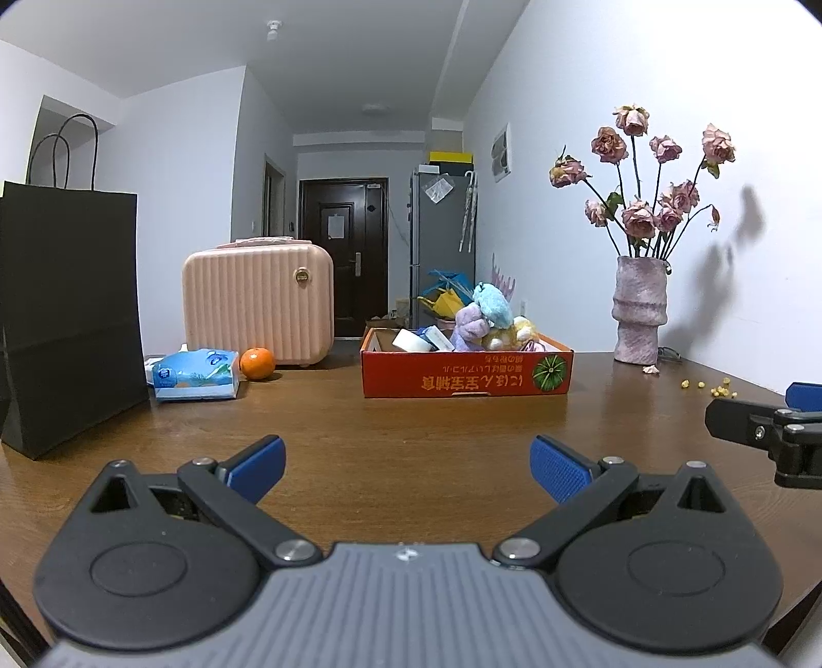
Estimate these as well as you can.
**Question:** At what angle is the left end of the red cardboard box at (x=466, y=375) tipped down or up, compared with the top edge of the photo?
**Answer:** 0°

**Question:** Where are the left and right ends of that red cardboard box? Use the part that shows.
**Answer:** (x=359, y=375) and (x=572, y=373)

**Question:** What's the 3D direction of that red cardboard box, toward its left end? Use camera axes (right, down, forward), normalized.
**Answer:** x=-1.00, y=0.00, z=0.00

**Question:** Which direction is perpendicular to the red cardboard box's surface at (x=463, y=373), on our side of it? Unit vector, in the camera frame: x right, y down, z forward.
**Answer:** x=0.03, y=0.22, z=-0.97

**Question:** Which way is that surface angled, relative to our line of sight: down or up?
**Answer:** down

